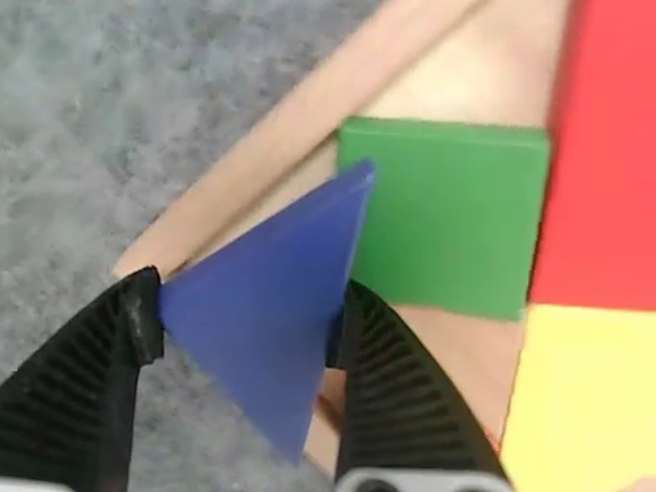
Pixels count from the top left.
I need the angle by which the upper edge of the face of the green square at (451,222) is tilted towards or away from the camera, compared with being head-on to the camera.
towards by 23 degrees
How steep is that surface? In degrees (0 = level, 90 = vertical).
2 degrees
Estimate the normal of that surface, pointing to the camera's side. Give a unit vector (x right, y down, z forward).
(-0.04, 0.43, -0.90)
